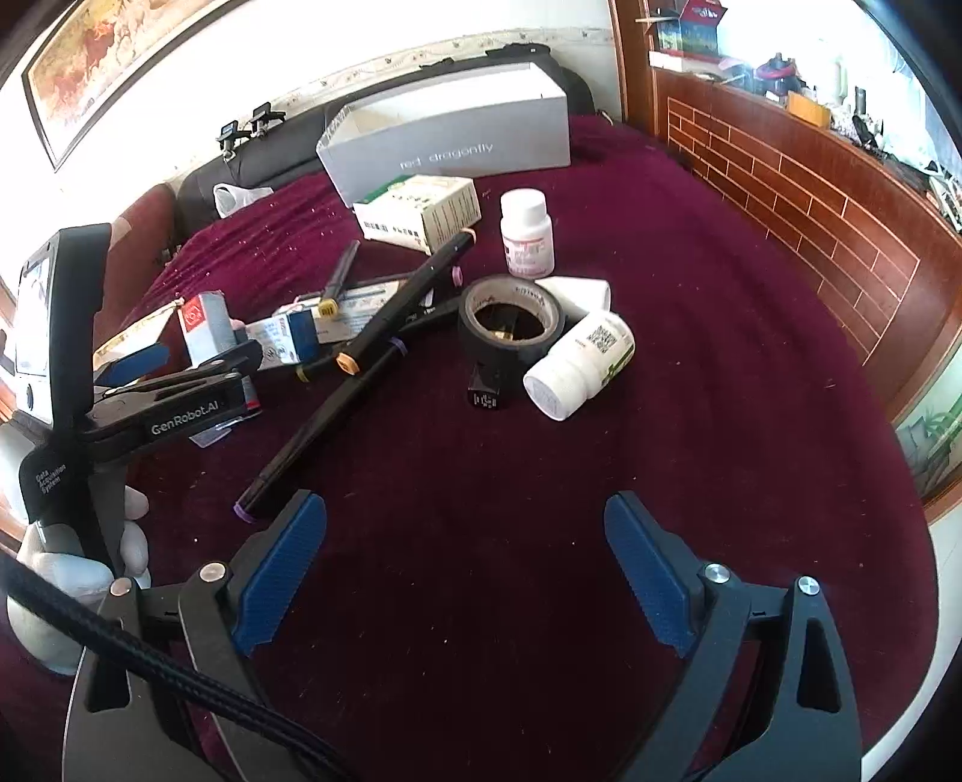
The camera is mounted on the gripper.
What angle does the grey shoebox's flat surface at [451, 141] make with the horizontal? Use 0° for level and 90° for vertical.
81 deg.
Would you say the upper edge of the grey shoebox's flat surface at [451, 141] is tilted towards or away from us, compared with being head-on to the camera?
Towards.
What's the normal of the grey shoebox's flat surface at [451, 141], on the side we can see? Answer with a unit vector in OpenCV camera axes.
x=0.05, y=0.89, z=-0.46
